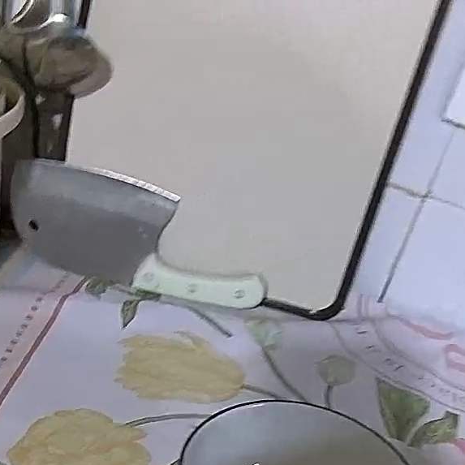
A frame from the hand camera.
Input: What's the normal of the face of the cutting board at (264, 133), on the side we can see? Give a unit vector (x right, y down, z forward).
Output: (-0.17, 0.30, -0.94)
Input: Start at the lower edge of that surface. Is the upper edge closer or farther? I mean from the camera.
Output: Closer.
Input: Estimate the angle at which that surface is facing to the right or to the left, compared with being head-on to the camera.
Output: Left by 8°.
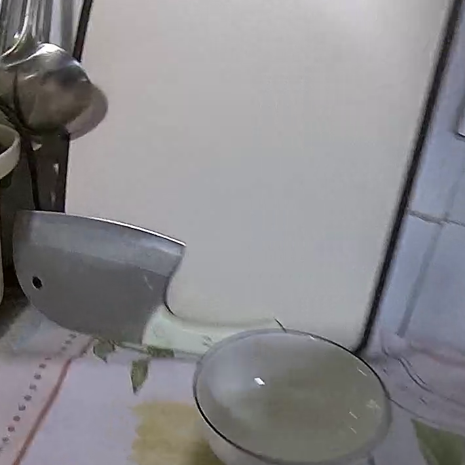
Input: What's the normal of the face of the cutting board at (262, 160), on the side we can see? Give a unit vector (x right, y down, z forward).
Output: (-0.16, 0.24, -0.96)
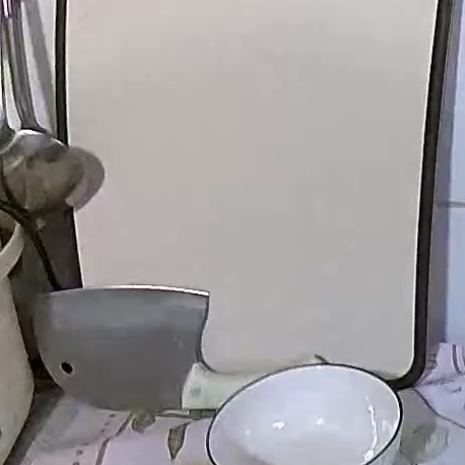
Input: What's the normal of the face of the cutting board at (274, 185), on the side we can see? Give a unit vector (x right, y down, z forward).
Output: (-0.32, 0.27, -0.91)
